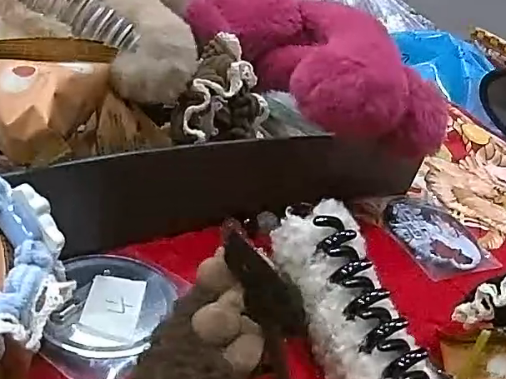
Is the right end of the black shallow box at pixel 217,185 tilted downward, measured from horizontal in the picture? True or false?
False
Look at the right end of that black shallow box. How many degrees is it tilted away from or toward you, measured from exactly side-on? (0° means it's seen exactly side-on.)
Away by 40°
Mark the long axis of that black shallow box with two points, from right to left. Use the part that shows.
420,163 and 16,223
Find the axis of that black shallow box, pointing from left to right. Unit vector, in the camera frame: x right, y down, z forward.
(0.78, -0.13, 0.61)
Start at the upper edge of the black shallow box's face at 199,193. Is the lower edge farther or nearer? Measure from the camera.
Farther
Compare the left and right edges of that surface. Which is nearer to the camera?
Left
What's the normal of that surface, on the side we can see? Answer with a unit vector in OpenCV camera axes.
(0.57, 0.54, -0.62)
